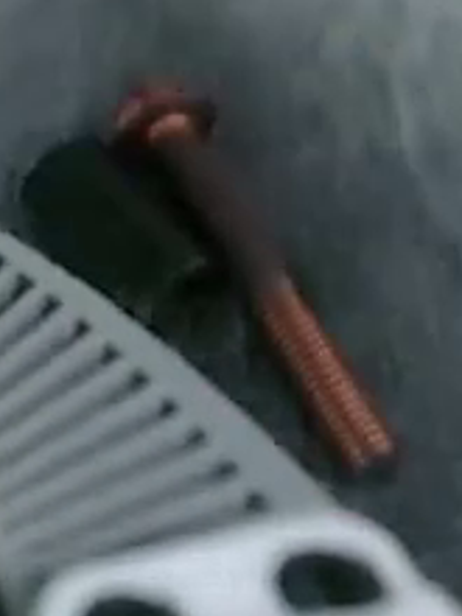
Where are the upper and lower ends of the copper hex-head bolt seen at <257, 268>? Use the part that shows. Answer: <146, 86> and <380, 471>
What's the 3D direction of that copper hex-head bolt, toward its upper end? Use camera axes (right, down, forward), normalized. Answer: [-0.47, -0.84, 0.29]
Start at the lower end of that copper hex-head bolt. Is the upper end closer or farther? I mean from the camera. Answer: Farther.
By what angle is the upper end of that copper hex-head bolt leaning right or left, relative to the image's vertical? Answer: 31 degrees left.
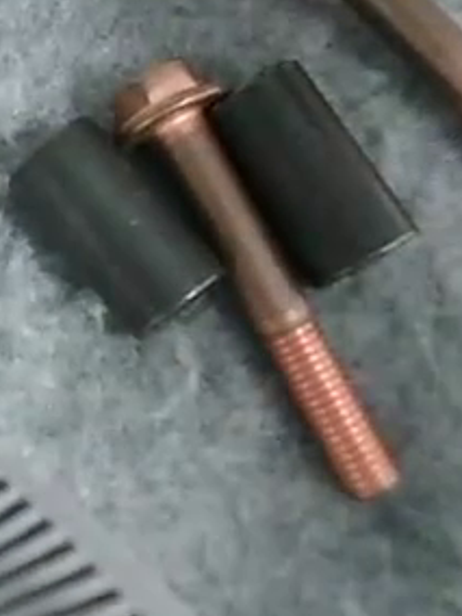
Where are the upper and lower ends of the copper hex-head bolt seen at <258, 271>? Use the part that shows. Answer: <148, 69> and <380, 494>
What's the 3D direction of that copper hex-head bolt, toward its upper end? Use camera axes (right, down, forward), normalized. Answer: [-0.44, -0.90, -0.05]
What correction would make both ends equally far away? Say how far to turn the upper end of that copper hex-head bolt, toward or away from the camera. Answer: Turn it 2 degrees away from the camera.
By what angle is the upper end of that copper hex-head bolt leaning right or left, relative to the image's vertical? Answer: 29 degrees left.
